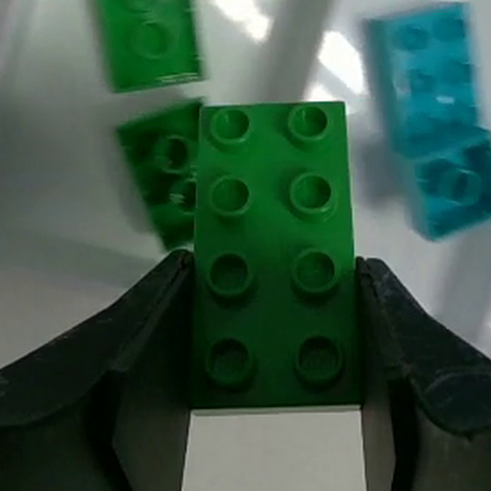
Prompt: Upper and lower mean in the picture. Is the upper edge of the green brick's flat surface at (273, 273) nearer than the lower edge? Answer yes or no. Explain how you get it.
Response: Normal (right, down, forward): [-0.06, -0.30, -0.95]
Result: no

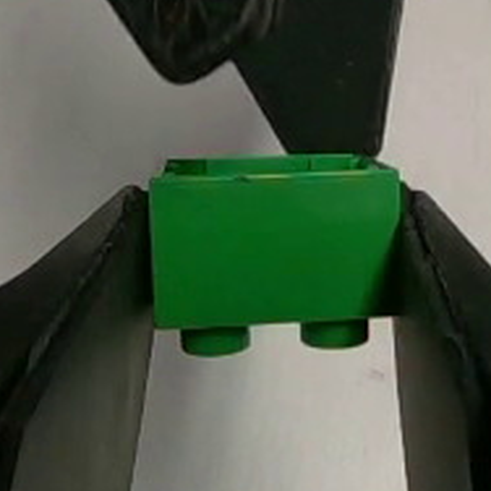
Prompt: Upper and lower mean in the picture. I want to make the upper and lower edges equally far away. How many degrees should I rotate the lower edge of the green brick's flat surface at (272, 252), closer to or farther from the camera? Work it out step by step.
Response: Normal (right, down, forward): [0.07, 0.14, -0.99]
Result: turn it 8 deg closer to the camera

